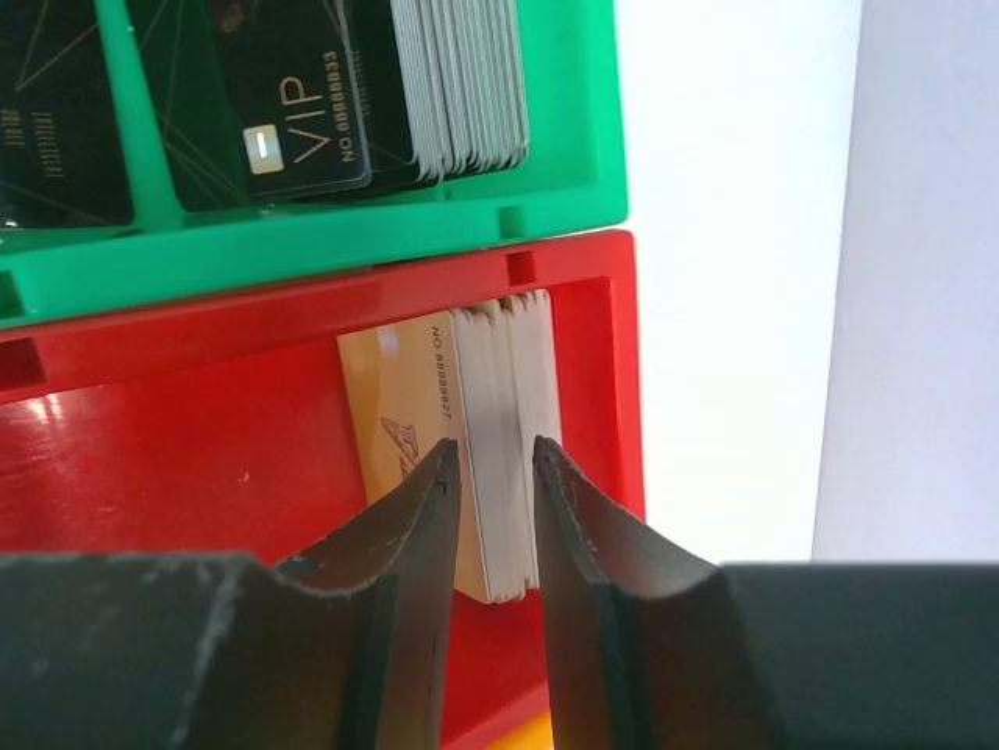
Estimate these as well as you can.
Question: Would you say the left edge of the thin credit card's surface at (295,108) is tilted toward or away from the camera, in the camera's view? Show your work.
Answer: Normal (right, down, forward): [-0.15, 0.27, -0.95]
Result: away from the camera

